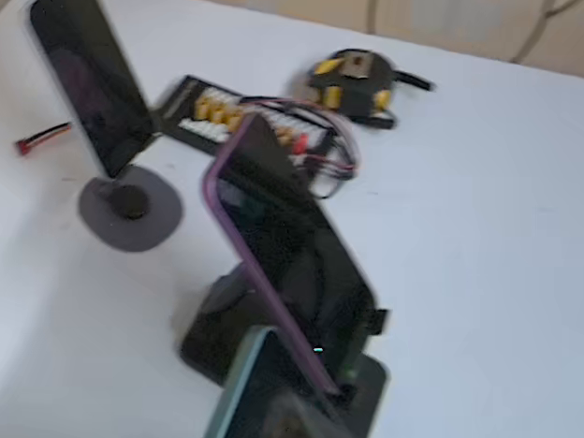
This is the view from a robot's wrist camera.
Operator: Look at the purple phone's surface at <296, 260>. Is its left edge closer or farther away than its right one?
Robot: Closer
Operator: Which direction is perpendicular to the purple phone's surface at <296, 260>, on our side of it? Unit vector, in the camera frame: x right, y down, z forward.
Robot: (0.84, -0.05, -0.53)
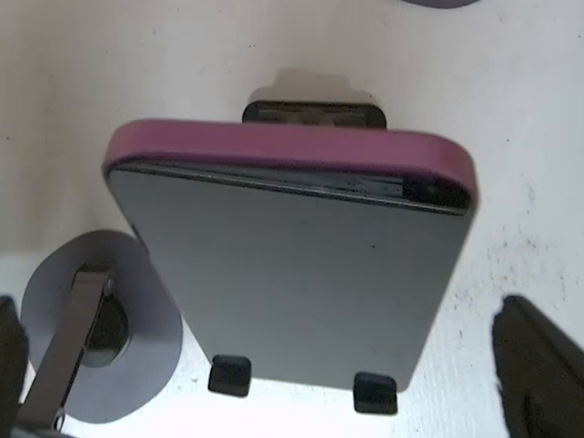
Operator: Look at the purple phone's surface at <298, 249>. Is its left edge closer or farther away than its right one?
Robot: Farther away
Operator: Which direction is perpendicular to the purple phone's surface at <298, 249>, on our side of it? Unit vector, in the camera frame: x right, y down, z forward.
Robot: (-0.09, 0.90, -0.42)
